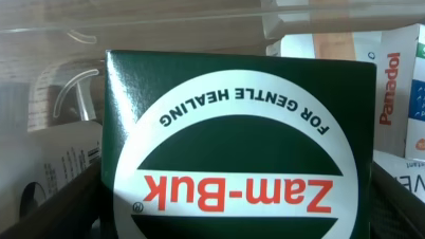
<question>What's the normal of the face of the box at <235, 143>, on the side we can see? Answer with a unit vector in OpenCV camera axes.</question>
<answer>x=-0.01, y=0.14, z=-0.99</answer>
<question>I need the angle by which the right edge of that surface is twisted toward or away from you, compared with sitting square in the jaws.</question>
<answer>Away from me by 3 degrees.</answer>
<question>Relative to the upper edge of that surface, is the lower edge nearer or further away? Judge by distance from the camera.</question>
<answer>Further away.</answer>
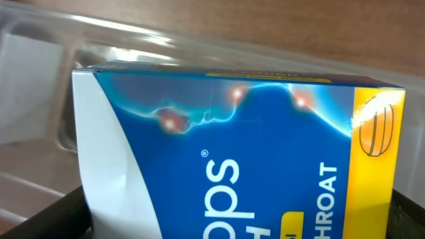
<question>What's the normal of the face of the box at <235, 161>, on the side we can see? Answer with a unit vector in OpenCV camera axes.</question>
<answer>x=-0.10, y=0.22, z=-0.97</answer>
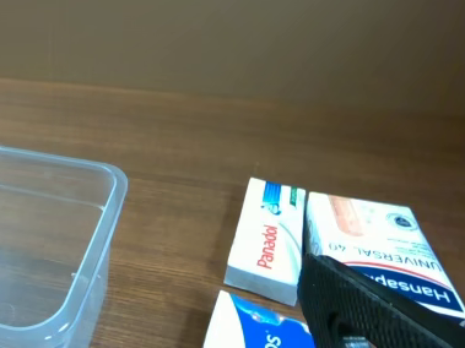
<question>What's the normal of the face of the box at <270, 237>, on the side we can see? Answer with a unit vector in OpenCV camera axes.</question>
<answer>x=0.11, y=-0.82, z=-0.55</answer>
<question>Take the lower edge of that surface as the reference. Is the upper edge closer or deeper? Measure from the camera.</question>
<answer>Deeper.</answer>
